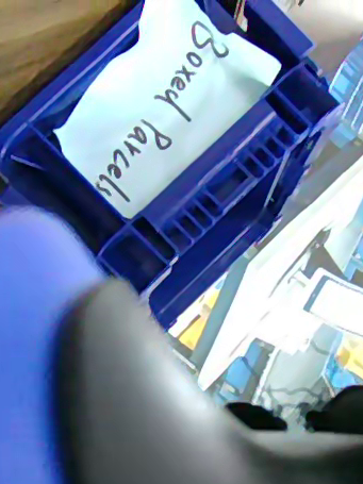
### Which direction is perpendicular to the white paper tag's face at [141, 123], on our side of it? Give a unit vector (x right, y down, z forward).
(0.08, -0.21, -0.98)

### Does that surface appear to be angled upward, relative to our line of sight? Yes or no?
yes

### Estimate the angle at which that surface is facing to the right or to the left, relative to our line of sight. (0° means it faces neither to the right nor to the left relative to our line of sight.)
1 degree to the right

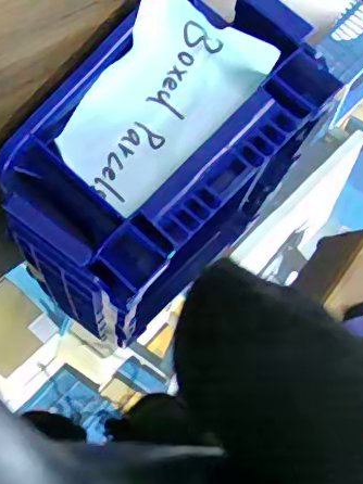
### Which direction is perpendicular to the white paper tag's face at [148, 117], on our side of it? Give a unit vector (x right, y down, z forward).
(0.19, -0.20, -0.96)

